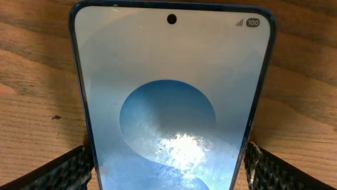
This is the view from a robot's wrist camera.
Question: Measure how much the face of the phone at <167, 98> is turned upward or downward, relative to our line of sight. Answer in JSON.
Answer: {"direction": "down", "degrees": 25}

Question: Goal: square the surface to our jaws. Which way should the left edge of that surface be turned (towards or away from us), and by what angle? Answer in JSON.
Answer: {"turn": "towards", "degrees": 1}

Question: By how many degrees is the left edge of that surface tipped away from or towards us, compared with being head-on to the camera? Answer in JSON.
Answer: {"direction": "away", "degrees": 2}

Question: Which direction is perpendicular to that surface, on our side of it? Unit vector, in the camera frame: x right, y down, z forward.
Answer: [-0.03, 0.40, -0.92]

